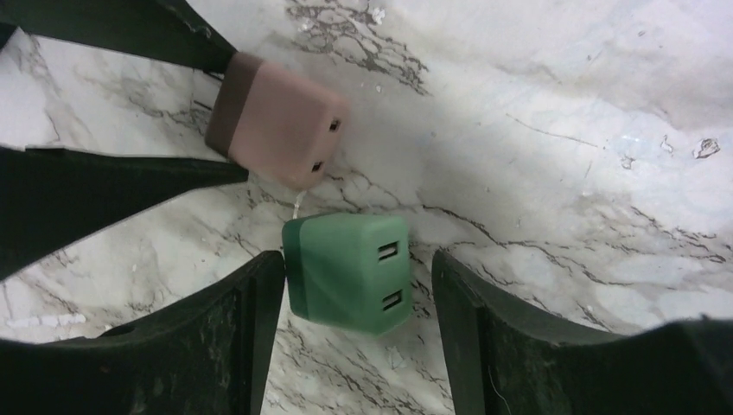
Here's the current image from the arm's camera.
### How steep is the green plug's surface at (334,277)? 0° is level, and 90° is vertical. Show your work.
Normal (right, down, forward): x=-0.51, y=0.15, z=-0.85
Up: x=-0.23, y=0.12, z=-0.97
Result: 18°

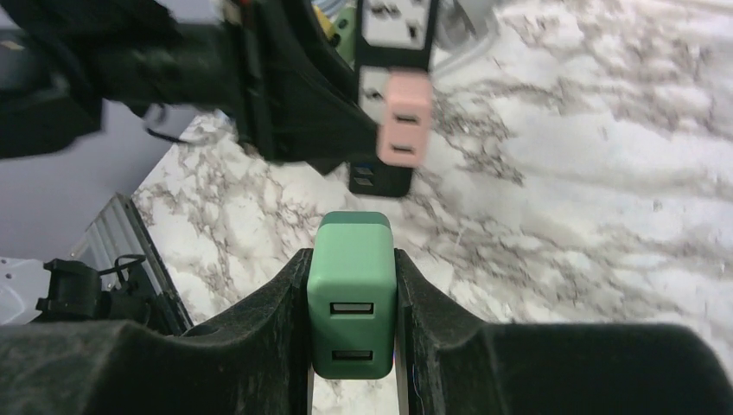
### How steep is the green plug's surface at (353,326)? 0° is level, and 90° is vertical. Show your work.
Normal (right, down, forward): x=-0.02, y=0.27, z=-0.96
Up: x=-0.46, y=-0.37, z=-0.81
Result: 46°

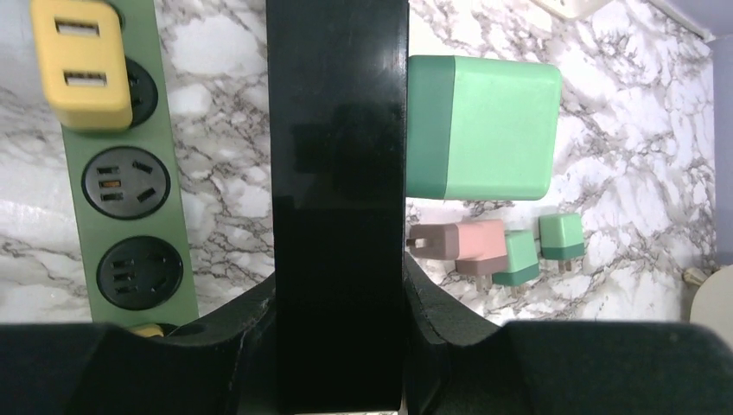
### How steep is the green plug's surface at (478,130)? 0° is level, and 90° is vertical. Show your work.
Normal (right, down, forward): x=0.06, y=0.16, z=-0.98
Up: x=0.51, y=-0.04, z=-0.86
Result: 29°

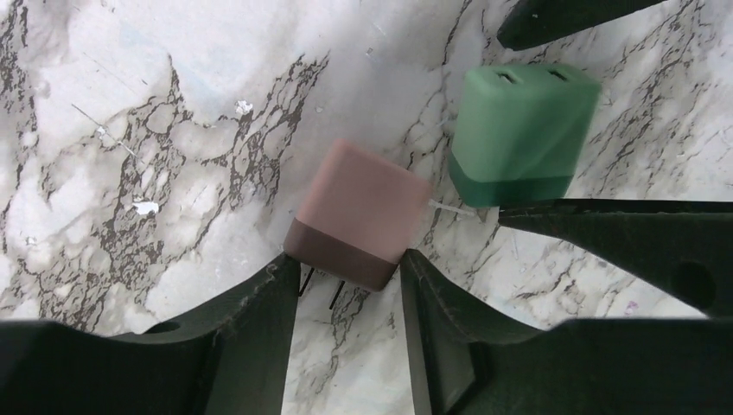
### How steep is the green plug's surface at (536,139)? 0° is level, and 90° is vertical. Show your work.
Normal (right, down, forward): x=0.12, y=0.49, z=-0.86
Up: x=0.09, y=0.18, z=-0.98
Result: 19°

